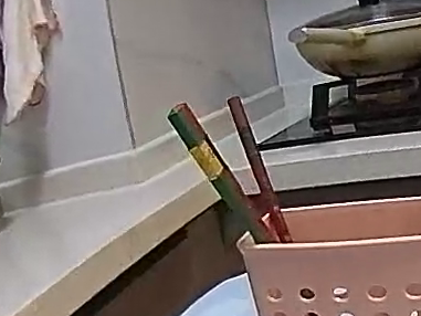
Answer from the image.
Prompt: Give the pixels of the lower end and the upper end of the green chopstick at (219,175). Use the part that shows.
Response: (265,243) and (174,106)

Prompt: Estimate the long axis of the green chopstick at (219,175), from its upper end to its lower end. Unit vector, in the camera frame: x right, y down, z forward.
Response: (0.54, 0.79, 0.29)

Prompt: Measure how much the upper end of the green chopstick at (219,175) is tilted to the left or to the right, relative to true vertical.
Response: To the left by 20 deg.

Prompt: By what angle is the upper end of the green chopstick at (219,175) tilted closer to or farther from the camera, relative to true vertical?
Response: Closer to the camera by 8 deg.

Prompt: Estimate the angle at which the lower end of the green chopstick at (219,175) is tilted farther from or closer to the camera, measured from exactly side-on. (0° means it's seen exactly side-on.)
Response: Farther from the camera by 19 deg.

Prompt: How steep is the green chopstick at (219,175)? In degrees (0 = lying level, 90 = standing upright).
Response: 68 deg.

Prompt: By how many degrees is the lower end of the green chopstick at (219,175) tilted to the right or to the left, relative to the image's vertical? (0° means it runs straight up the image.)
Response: To the right by 34 deg.

